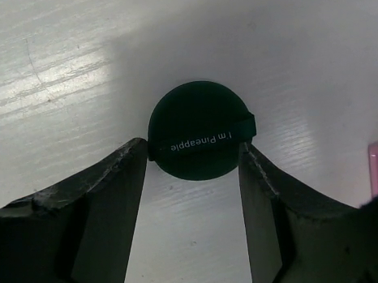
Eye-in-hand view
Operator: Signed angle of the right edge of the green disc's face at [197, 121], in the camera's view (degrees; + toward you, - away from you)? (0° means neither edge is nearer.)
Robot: -2
